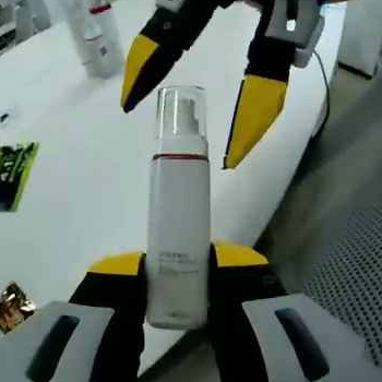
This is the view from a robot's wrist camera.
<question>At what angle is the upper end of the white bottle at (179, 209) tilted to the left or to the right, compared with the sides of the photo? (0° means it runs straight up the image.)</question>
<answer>0°.</answer>
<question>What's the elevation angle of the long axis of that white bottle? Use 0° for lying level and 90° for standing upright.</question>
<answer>20°.</answer>
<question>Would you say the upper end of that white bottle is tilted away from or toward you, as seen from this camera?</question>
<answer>Away.</answer>
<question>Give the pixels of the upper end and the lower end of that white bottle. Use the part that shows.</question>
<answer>(179, 87) and (178, 329)</answer>
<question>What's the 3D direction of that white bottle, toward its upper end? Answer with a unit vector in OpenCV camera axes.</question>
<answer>x=-0.01, y=-0.98, z=0.20</answer>
